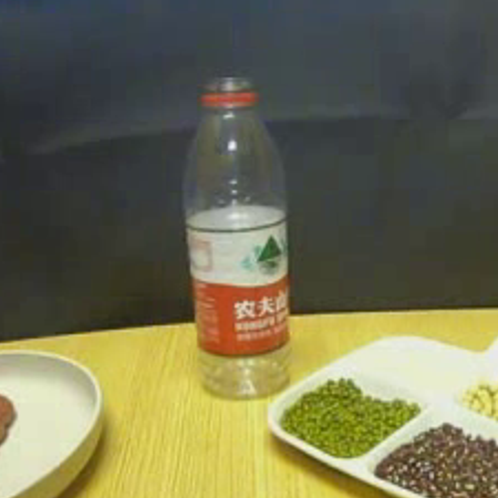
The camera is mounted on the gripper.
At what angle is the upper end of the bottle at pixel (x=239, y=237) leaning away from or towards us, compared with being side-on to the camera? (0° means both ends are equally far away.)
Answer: 6° towards
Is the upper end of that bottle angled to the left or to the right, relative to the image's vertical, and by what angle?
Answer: 3° left
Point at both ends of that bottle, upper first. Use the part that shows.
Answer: (x=230, y=77) and (x=248, y=397)
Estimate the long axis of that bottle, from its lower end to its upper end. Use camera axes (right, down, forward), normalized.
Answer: (-0.05, -0.99, -0.12)
